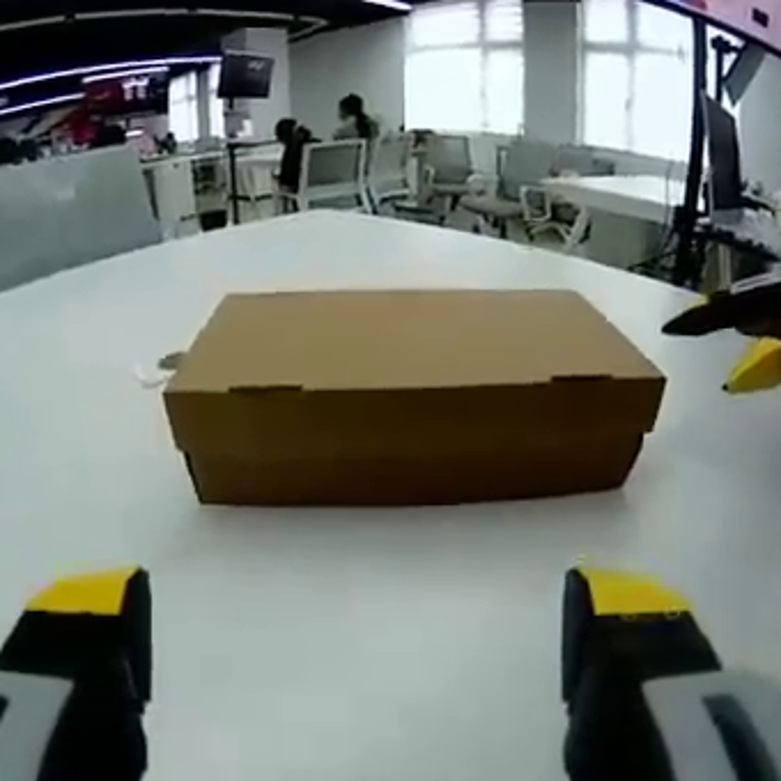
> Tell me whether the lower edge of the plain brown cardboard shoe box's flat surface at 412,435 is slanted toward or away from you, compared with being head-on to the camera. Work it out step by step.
Normal (right, down, forward): [0.06, 0.55, -0.83]
Result: away from me
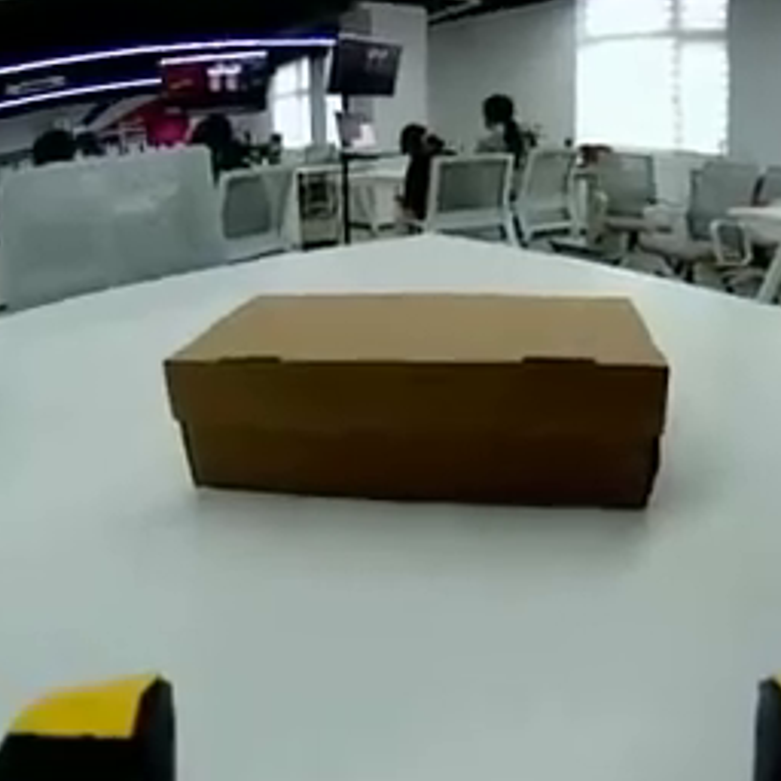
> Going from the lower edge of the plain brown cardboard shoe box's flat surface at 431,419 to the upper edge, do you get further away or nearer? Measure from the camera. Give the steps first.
Normal (right, down, forward): [-0.19, 0.42, -0.89]
Result: nearer
